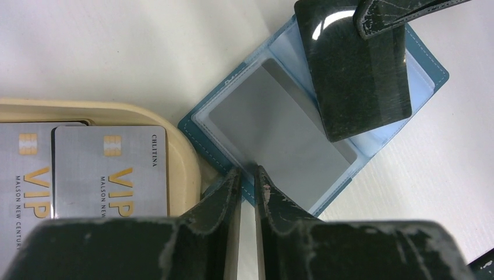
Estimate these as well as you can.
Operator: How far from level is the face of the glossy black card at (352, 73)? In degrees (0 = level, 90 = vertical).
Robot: 25 degrees
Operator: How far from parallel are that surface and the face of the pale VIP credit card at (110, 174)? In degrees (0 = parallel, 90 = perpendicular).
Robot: 26 degrees
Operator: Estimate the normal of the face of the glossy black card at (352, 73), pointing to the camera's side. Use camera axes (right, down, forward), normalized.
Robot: (-0.11, 0.34, -0.94)
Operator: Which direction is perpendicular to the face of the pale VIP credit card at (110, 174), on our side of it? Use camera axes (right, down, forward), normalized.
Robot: (0.19, 0.01, -0.98)
